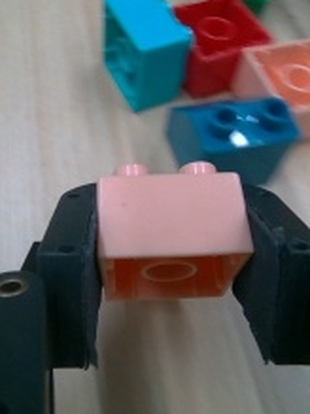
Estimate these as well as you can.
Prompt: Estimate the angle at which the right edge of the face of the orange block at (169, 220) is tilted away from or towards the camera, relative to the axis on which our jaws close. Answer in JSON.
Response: {"direction": "towards", "degrees": 1}

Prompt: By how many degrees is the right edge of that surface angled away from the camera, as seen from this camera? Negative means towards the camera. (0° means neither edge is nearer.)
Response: 4

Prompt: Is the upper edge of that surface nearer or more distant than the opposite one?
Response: More distant

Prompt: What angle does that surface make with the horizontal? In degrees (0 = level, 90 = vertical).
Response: 4 degrees

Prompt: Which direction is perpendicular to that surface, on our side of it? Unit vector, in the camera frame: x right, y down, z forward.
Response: x=0.04, y=-0.45, z=-0.89

